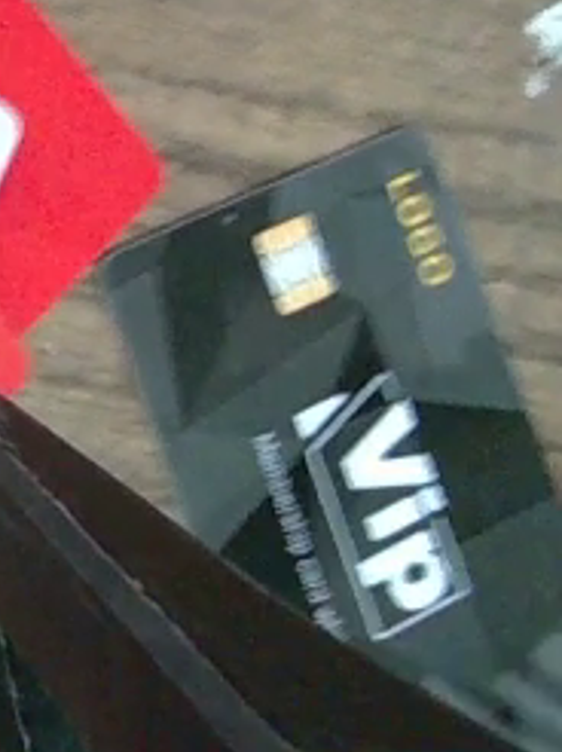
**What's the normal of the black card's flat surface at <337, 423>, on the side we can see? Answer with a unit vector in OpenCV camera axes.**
x=0.65, y=0.11, z=-0.75

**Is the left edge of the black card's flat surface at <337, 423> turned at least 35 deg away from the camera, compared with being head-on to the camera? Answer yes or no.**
No

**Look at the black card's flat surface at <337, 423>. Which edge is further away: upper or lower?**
Lower

